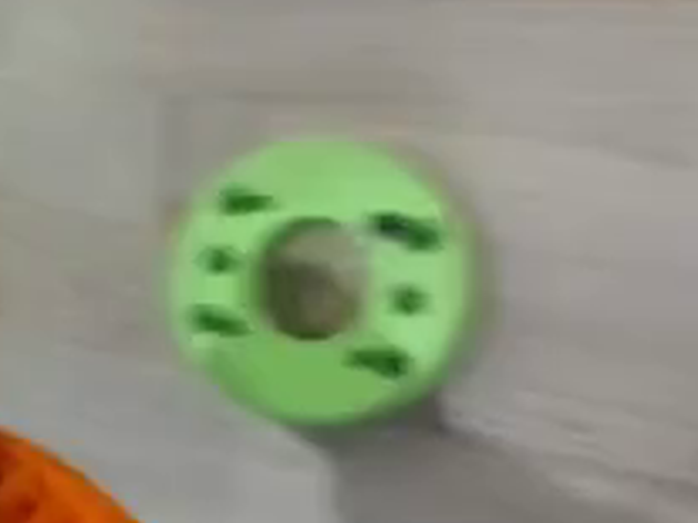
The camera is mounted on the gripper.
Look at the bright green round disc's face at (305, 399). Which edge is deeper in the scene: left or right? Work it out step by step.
Normal (right, down, forward): x=-0.20, y=-0.13, z=-0.97
Result: the left edge
